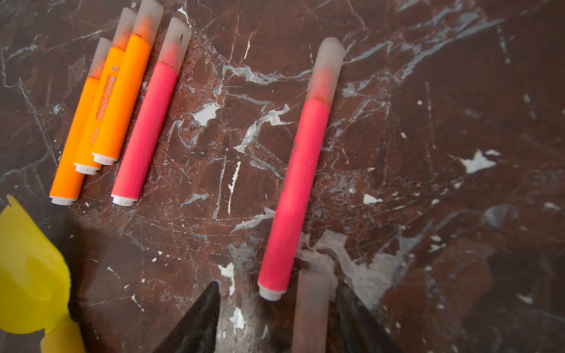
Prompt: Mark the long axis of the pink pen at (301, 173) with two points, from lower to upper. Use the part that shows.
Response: (269, 300) and (334, 37)

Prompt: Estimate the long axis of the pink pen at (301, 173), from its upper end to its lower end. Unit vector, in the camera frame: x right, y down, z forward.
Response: (-0.26, 0.96, -0.09)

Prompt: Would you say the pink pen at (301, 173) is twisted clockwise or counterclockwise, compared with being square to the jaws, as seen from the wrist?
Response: Clockwise.

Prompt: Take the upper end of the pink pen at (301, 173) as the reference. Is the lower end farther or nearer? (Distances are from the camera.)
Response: Nearer.

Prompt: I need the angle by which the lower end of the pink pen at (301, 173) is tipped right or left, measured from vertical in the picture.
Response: Left by 14 deg.

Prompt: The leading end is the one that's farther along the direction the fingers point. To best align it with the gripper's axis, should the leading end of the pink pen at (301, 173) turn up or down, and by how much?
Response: Turn it down by 59 deg.

